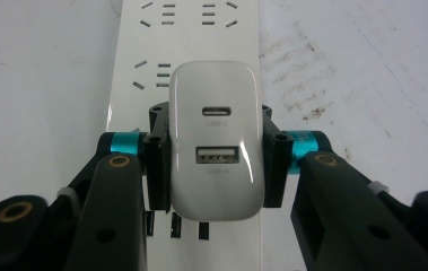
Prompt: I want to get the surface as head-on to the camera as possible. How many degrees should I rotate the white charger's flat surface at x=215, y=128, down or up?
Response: turn it down by 15 degrees

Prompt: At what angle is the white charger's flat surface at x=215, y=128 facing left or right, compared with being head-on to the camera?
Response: right by 5 degrees

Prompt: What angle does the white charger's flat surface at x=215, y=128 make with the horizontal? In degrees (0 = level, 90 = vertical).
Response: 3 degrees

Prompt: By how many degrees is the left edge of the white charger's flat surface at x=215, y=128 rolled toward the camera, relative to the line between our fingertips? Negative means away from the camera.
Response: -1

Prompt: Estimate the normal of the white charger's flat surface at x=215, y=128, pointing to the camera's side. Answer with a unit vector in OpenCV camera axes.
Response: x=0.09, y=-0.23, z=-0.97

